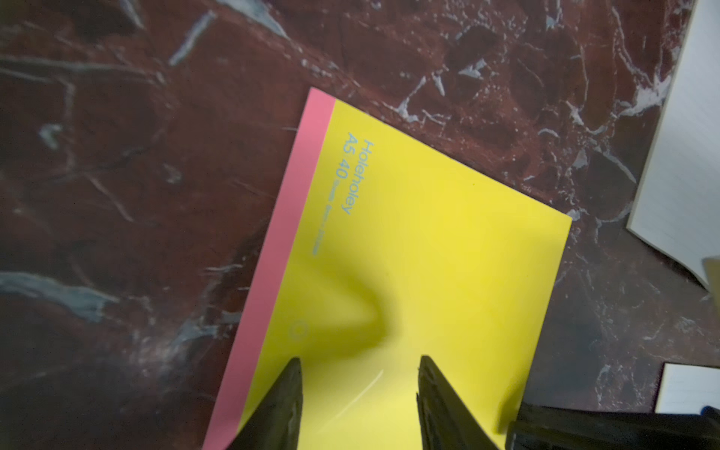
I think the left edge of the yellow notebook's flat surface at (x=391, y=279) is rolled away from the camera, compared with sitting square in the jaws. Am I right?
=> no
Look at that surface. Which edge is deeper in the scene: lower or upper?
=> lower
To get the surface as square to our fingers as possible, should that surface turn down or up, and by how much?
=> turn it down by 22°
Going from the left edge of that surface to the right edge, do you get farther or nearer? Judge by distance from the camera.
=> farther
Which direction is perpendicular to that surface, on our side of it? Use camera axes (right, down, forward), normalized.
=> x=0.35, y=0.08, z=-0.93
